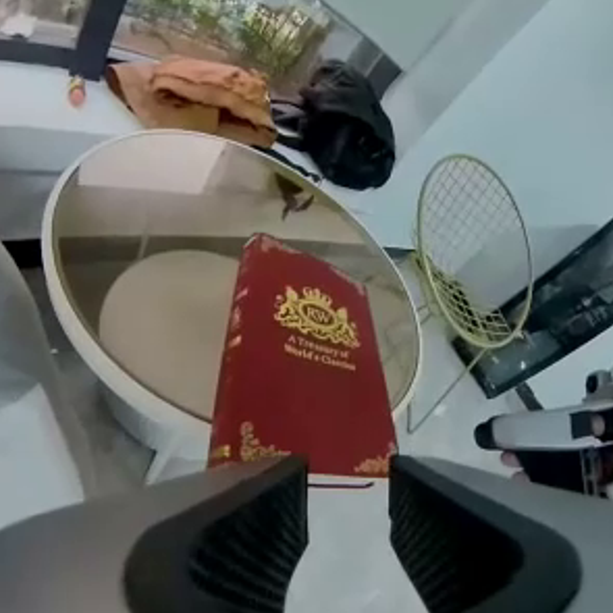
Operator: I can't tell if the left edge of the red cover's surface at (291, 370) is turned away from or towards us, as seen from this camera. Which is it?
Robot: towards
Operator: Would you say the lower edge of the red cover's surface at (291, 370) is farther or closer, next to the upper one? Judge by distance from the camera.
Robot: closer
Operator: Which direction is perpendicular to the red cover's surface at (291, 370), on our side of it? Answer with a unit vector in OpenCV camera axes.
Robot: [0.49, -0.59, -0.64]
